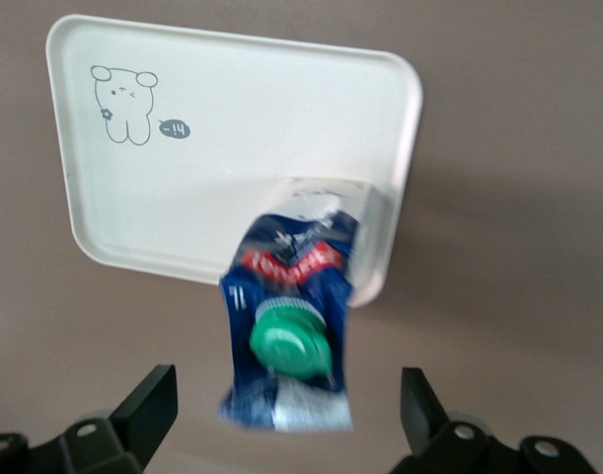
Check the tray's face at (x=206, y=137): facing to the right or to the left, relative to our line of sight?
Left
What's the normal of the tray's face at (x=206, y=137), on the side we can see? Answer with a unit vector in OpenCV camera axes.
x=-0.19, y=0.36, z=-0.92
